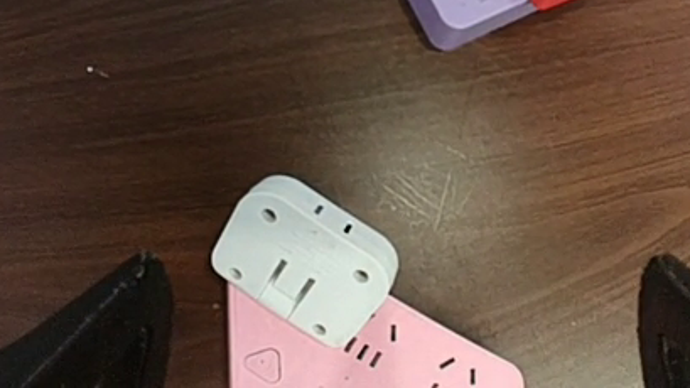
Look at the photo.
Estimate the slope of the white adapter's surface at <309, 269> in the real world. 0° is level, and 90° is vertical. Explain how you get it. Normal (right, down, forward): x=-0.32, y=0.44, z=-0.84
Up: x=0.05, y=-0.09, z=-0.99
Result: 39 deg.
